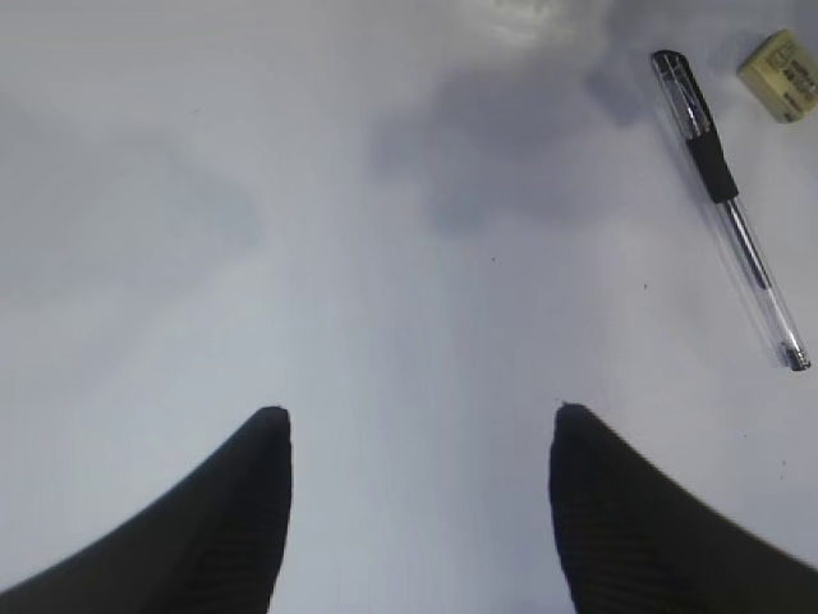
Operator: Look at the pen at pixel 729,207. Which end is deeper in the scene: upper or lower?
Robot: The lower end
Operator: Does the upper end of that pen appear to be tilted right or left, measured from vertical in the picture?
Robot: Left
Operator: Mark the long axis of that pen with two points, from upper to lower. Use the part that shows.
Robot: 663,48 and 799,371
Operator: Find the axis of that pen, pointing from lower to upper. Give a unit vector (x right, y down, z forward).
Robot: x=-0.46, y=-0.86, z=-0.20
